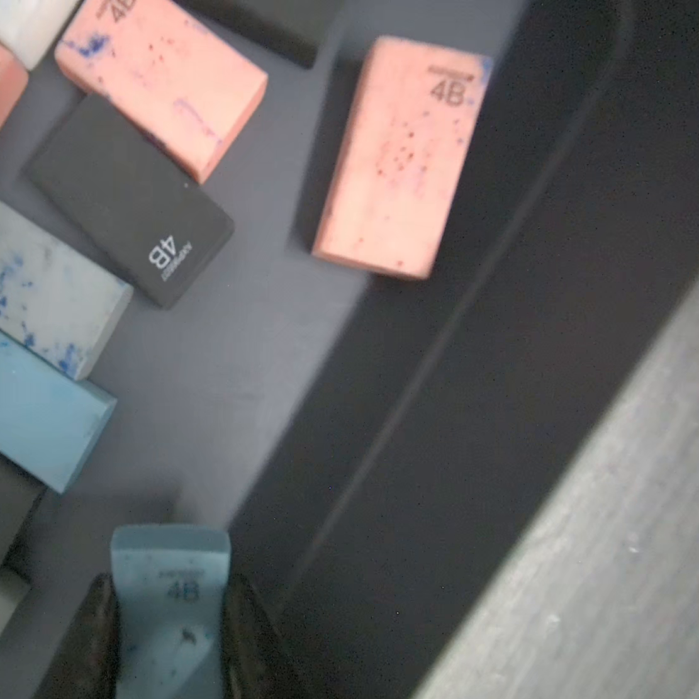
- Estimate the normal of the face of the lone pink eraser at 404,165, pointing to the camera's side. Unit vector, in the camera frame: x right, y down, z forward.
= x=0.36, y=0.05, z=-0.93
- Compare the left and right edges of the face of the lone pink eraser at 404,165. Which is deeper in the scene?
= right
